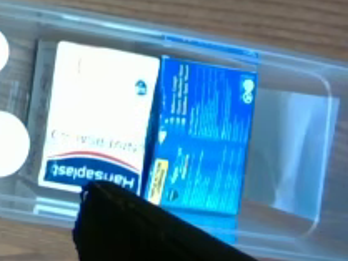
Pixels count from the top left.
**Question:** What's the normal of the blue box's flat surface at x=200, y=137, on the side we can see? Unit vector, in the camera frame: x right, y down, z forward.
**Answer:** (0.65, 0.15, -0.74)

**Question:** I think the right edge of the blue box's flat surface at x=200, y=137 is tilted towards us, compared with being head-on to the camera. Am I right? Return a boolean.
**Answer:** false

